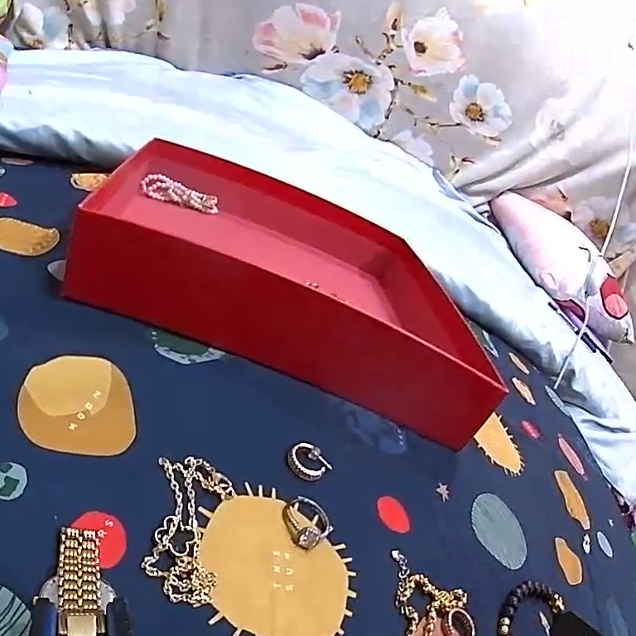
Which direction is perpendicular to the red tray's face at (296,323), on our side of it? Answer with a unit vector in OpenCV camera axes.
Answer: (0.10, 0.49, -0.87)
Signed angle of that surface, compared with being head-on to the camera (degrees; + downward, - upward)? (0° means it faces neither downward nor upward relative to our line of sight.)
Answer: 30
